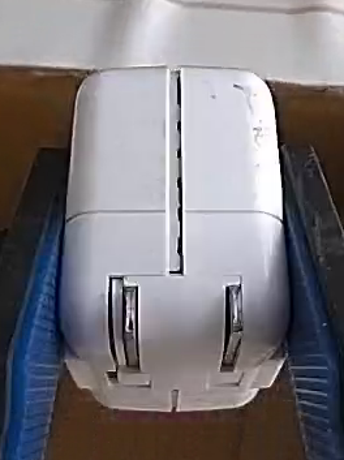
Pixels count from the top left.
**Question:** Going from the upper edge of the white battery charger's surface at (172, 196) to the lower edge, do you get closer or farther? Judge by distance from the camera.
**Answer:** closer

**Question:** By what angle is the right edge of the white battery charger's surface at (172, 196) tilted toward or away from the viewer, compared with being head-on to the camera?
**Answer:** 0 degrees

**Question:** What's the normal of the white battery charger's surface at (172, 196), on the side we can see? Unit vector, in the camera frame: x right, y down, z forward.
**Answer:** (-0.01, -0.37, -0.93)

